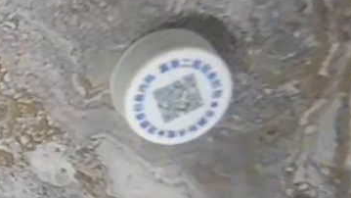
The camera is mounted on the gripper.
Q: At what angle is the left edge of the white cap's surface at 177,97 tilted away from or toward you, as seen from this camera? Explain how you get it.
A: Normal (right, down, forward): [0.34, 0.44, -0.83]
Result: 23 degrees toward
